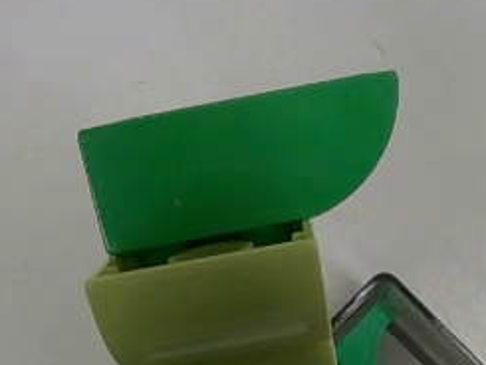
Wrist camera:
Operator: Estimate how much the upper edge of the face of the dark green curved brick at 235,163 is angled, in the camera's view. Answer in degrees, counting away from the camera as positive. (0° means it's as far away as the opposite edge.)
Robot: -5
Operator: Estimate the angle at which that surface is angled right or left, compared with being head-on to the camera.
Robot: 3° left
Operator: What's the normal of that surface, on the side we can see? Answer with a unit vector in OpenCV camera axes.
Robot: x=-0.04, y=0.11, z=-0.99
